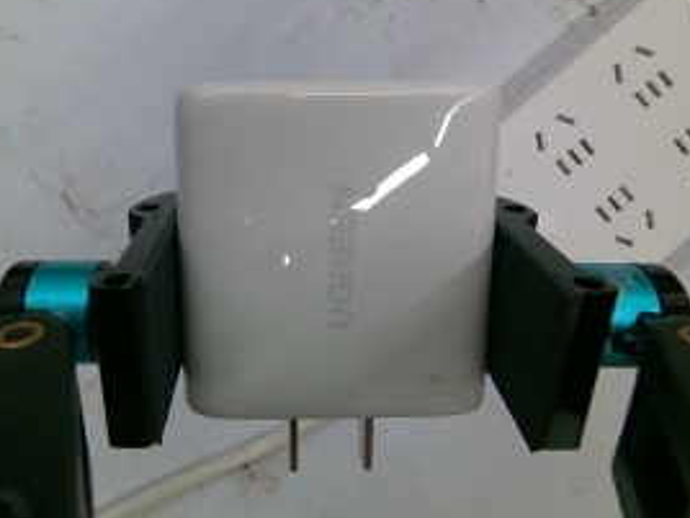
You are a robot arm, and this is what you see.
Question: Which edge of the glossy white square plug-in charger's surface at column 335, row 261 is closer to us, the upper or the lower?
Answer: Upper

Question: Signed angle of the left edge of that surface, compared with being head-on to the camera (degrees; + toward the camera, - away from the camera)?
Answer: 5

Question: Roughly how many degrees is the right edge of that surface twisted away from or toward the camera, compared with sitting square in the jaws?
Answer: 1 degree toward

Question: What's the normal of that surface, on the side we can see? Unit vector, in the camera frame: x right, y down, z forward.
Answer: (0.10, 0.24, -0.97)

